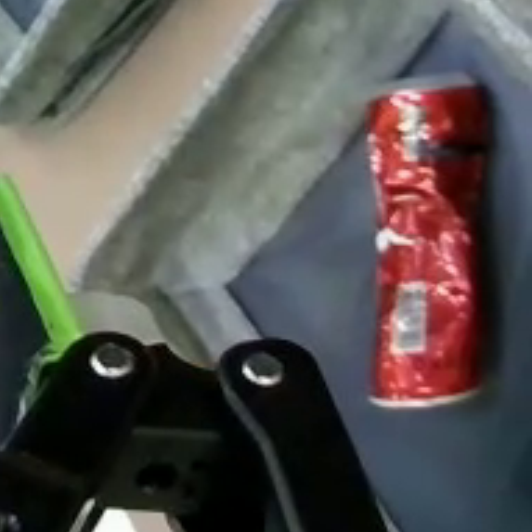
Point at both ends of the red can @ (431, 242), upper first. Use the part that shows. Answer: (425, 80) and (425, 405)
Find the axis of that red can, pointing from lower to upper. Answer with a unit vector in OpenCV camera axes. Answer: [-0.01, -1.00, 0.01]
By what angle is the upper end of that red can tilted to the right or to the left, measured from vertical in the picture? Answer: 0°
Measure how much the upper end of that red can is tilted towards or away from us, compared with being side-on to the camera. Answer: 1° away from us
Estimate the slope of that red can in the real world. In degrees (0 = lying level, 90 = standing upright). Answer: 5°
